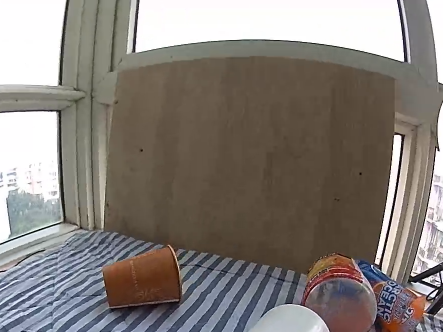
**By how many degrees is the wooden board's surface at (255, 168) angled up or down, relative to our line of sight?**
Up by 8 deg

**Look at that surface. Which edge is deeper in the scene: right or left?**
Left

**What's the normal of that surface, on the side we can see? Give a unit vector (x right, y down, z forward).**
(-0.35, -0.13, -0.93)

